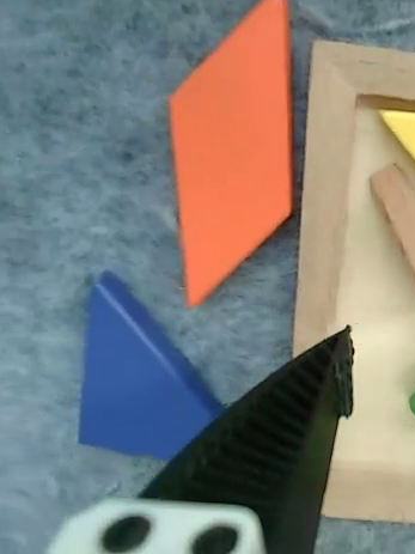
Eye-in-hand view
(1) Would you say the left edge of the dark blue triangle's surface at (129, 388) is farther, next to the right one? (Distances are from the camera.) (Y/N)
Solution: Y
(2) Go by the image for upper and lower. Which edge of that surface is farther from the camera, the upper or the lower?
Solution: lower
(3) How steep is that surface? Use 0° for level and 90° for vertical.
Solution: 3 deg
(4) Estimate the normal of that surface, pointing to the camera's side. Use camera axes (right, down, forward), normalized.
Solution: (-0.23, 0.31, -0.92)
